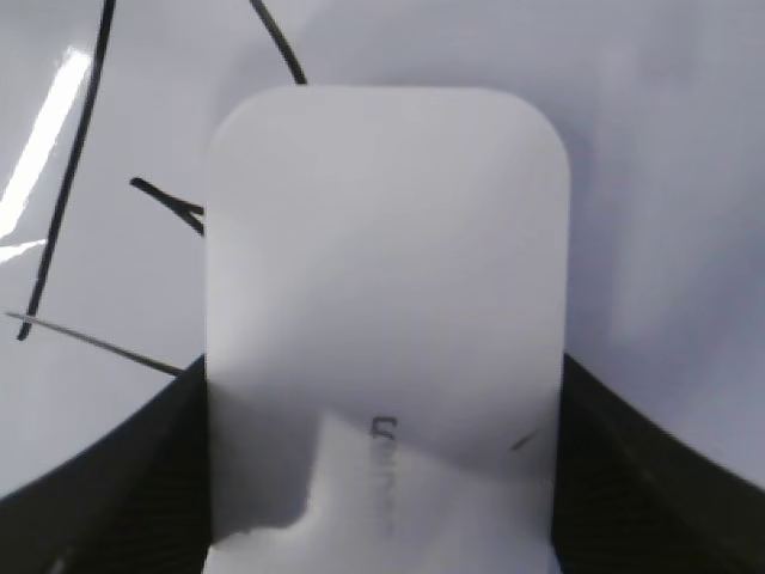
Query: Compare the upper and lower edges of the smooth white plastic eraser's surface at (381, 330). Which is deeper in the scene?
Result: Lower
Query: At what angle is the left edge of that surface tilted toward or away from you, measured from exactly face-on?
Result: 2 degrees away
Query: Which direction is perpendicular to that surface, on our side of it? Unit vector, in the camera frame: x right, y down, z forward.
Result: [-0.03, 0.08, -1.00]
